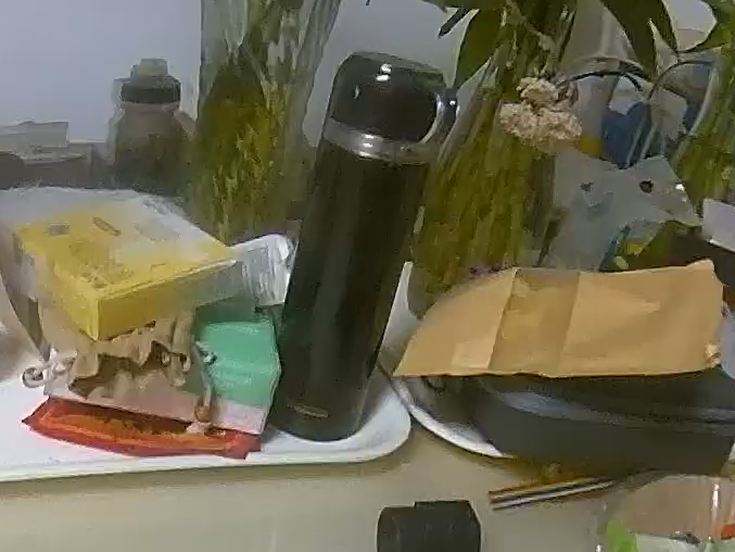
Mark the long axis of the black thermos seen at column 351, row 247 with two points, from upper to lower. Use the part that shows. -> column 394, row 56 and column 308, row 441
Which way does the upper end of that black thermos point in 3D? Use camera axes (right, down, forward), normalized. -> [0.21, -0.90, -0.39]
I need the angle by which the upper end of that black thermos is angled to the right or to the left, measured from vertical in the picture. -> 13° right
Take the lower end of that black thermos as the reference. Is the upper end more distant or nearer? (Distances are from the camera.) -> nearer
